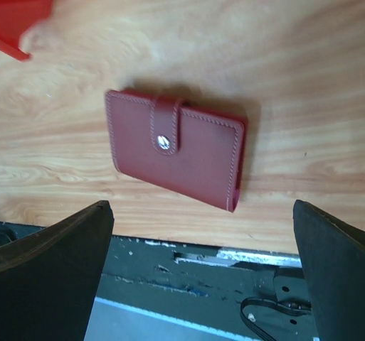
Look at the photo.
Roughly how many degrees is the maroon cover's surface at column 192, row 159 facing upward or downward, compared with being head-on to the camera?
downward by 32°
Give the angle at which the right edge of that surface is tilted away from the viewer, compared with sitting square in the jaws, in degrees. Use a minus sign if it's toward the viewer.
-25
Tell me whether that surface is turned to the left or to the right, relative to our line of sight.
to the left
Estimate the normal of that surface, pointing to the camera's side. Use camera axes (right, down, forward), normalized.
x=-0.48, y=0.50, z=-0.72
